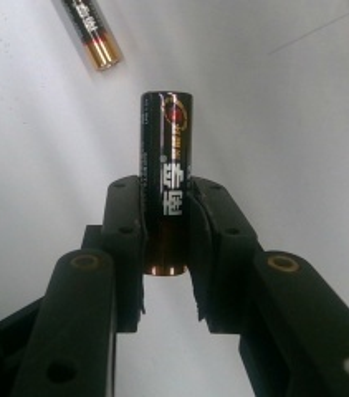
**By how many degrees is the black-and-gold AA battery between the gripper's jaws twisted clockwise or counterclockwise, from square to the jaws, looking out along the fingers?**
3 degrees CCW.

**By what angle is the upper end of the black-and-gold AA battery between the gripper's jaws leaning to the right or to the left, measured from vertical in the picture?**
2 degrees left.

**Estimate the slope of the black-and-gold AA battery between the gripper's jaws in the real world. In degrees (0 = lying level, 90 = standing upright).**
2 degrees.

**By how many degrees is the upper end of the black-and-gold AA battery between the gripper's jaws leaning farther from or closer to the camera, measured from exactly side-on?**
5 degrees closer.

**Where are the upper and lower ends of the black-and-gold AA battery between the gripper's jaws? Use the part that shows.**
(163, 91) and (169, 275)

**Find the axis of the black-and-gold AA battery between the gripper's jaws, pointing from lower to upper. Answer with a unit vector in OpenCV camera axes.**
[-0.03, -0.99, -0.13]

